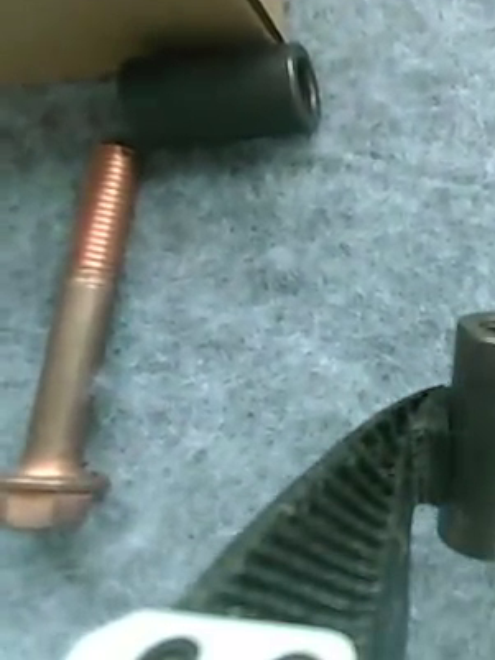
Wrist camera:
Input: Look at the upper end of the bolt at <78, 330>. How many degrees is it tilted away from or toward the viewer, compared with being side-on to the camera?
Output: Away by 8 degrees
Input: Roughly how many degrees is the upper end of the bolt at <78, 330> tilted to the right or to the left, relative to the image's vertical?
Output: Right by 12 degrees
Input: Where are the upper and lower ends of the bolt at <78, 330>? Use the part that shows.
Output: <120, 145> and <36, 529>
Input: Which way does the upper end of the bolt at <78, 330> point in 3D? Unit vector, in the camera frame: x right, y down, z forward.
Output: x=0.13, y=-0.98, z=0.16
